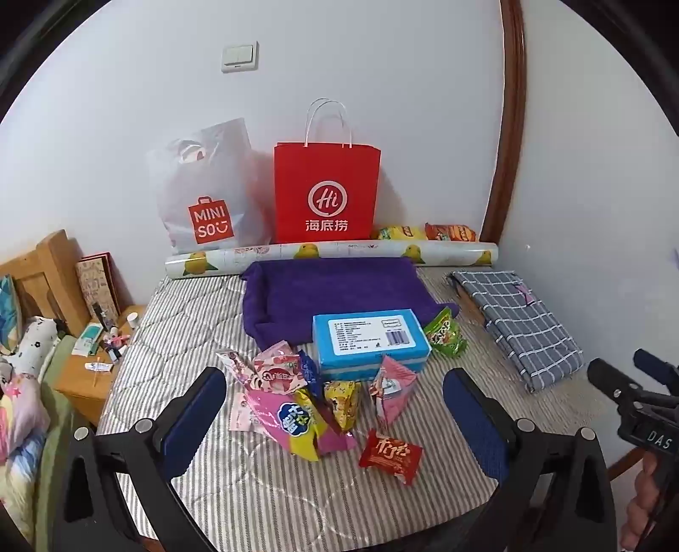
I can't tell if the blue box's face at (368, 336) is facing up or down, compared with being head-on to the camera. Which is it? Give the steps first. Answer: Normal (right, down, forward): x=0.07, y=-0.81, z=-0.58
Result: up
